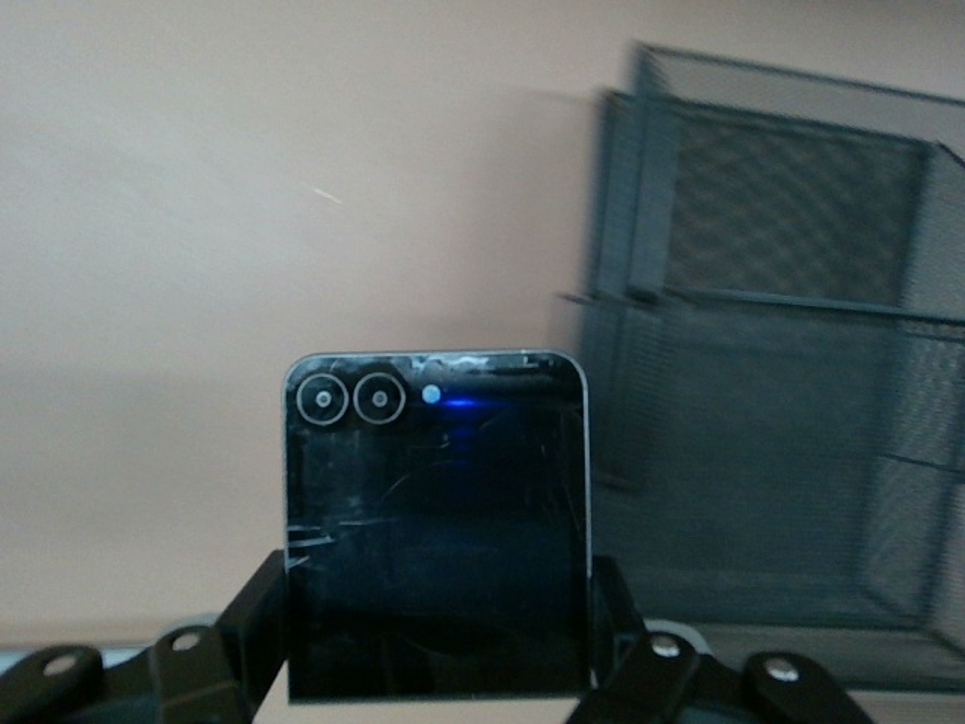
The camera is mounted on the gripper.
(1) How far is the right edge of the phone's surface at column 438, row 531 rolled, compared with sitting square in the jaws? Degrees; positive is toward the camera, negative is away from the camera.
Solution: -1
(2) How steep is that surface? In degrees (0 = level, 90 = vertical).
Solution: 7°
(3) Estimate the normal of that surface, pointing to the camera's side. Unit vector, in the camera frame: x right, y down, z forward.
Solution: [0.02, -0.02, -1.00]
